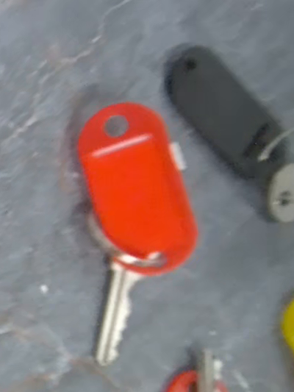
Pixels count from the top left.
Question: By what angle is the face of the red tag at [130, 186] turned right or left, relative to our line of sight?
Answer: Right by 9 degrees.

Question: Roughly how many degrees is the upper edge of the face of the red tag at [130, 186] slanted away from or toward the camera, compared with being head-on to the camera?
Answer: Away from the camera by 5 degrees.

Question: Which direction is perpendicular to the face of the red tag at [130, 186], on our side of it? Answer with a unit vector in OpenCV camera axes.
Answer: x=0.17, y=-0.08, z=-0.98

